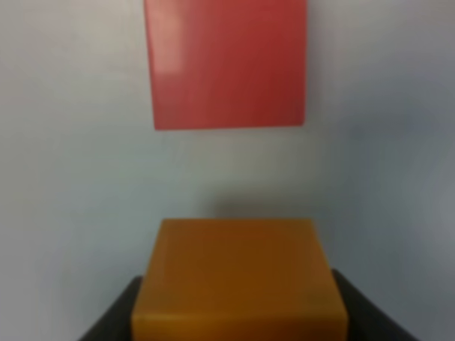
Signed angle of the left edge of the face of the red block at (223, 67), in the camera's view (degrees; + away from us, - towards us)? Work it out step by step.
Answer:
Normal (right, down, forward): [-0.01, 0.25, -0.97]
Result: 1
